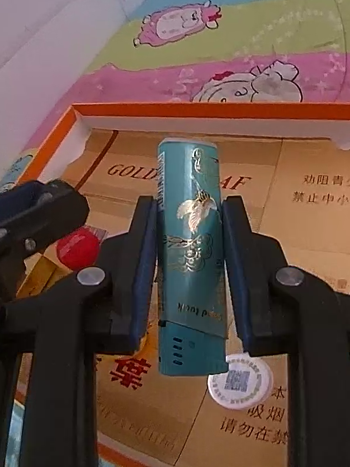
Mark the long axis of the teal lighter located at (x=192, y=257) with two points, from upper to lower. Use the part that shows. (x=188, y=138) and (x=195, y=375)
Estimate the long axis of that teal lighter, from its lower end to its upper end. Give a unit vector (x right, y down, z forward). [-0.01, -0.98, 0.17]
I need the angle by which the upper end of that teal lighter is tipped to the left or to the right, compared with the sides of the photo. 2° left
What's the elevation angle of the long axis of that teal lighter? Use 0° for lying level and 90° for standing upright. 20°
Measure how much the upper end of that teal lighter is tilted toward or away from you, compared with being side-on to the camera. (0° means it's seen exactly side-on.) 7° away
